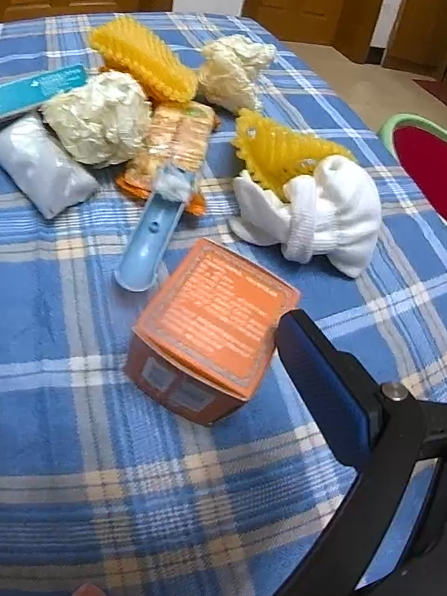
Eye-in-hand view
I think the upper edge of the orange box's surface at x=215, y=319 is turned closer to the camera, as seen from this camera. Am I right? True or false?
false

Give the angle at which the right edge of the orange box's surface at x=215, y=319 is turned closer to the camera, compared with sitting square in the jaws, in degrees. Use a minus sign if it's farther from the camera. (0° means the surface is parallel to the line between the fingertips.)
0

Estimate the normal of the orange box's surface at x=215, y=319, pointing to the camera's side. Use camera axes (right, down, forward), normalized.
x=0.24, y=-0.48, z=-0.84

